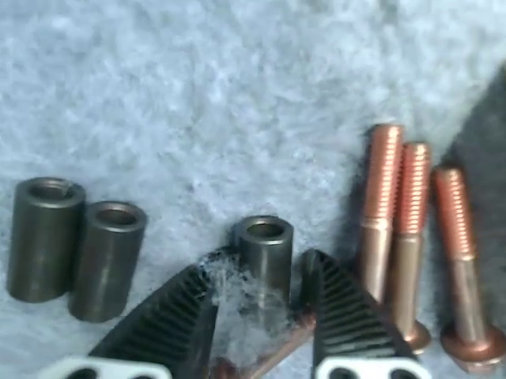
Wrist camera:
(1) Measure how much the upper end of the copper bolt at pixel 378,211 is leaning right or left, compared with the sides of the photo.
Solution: 6° right
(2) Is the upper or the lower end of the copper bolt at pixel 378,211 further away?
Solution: lower
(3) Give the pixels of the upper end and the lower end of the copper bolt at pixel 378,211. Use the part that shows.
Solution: 388,124 and 369,300
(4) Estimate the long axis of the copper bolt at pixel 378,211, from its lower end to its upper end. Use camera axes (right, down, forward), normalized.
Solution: [0.04, -0.98, -0.19]
